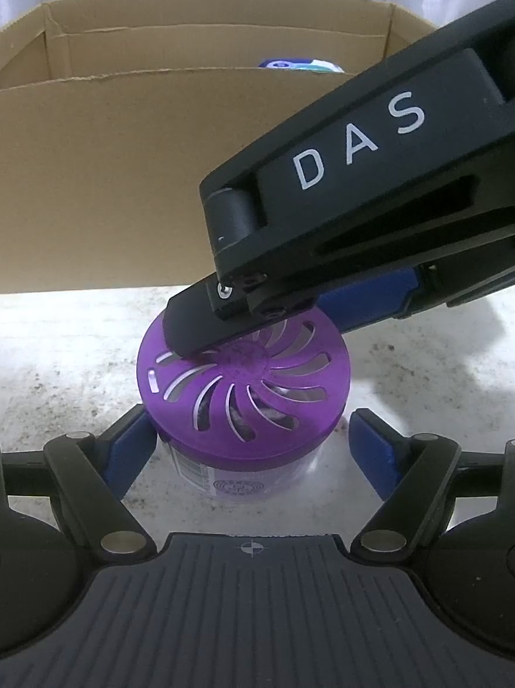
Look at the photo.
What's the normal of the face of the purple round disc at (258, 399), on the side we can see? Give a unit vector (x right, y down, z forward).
x=0.03, y=-0.45, z=-0.89

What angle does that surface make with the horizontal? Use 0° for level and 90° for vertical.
7°.

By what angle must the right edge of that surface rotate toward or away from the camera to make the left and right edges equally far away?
Turn it toward the camera by 2°.

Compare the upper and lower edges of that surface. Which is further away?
Upper.

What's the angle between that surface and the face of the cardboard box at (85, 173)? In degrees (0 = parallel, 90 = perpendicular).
83°.

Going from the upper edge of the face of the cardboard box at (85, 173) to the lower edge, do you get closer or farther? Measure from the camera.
Farther.

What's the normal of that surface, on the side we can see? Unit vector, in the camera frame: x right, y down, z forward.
x=0.13, y=0.82, z=-0.55

